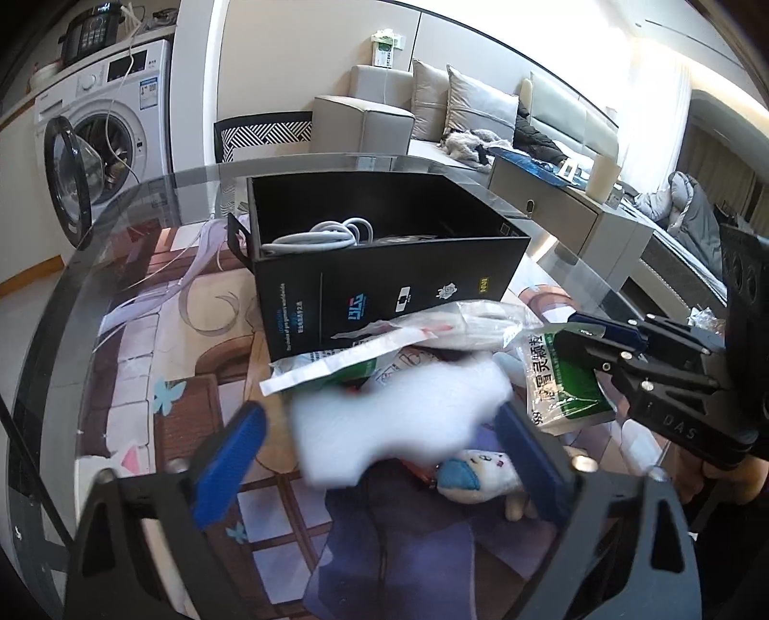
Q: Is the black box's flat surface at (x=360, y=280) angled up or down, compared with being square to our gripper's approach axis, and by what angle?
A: Down by 33 degrees.
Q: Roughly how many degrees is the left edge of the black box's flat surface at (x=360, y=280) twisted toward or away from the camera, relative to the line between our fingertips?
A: Toward by 24 degrees.
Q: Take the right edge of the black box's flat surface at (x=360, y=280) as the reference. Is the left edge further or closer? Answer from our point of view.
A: Closer.
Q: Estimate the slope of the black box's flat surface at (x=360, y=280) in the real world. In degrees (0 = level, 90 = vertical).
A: 89 degrees.
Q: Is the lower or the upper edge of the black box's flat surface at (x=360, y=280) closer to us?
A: Upper.
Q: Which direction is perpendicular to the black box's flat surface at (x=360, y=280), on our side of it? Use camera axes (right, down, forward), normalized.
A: [0.41, 0.67, -0.62]
